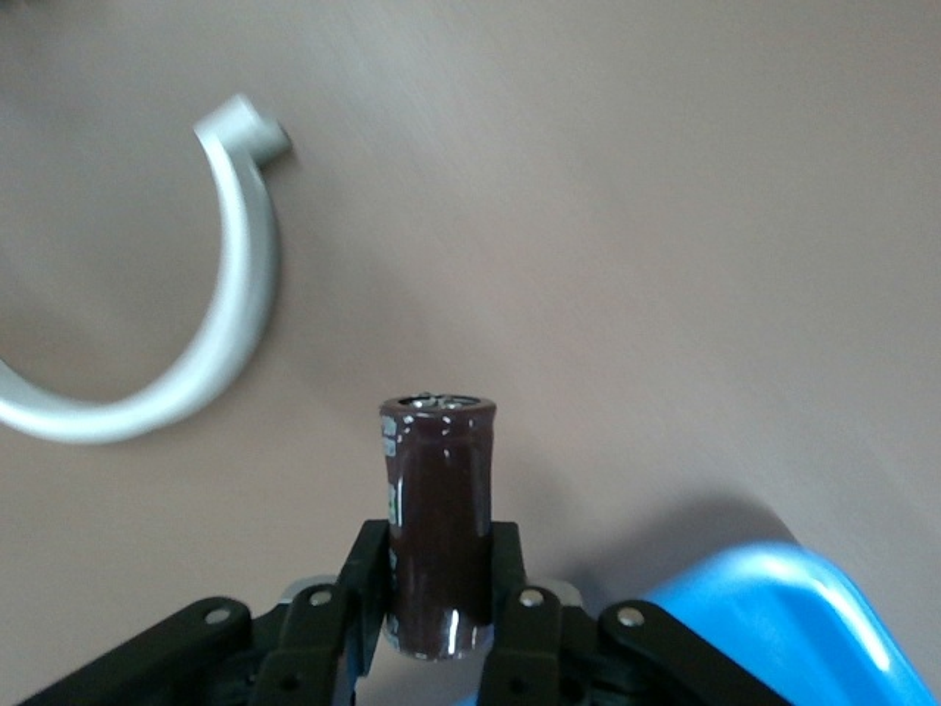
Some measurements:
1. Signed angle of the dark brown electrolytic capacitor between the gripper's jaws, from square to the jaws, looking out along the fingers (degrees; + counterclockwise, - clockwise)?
0
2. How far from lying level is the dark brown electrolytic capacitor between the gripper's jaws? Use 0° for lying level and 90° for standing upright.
2°.
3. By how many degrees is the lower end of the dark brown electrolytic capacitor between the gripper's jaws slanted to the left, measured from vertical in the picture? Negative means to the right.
-2
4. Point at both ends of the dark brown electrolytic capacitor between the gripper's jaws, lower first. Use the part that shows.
<446, 659> and <437, 394>
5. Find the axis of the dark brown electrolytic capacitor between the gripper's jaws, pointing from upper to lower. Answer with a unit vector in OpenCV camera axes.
(0.03, 1.00, 0.03)
